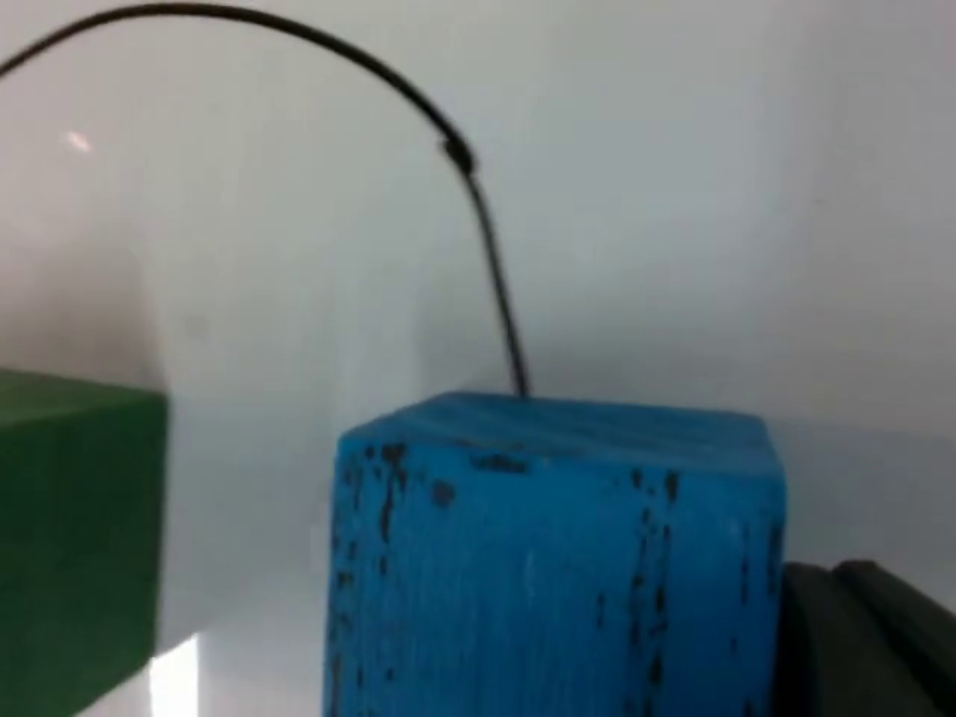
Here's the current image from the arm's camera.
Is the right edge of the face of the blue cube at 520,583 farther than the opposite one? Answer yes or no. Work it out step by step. Normal (right, down, forward): x=-0.24, y=-0.03, z=-0.97
Result: No
